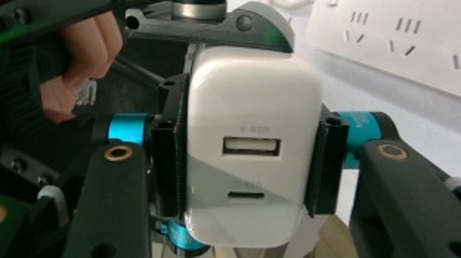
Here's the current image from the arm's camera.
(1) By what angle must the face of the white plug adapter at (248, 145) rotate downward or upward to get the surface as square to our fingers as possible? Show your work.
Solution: Normal (right, down, forward): (0.01, 0.50, -0.87)
Fingers: (-0.09, -0.45, 0.89)
Result: Turn it up by 4°.
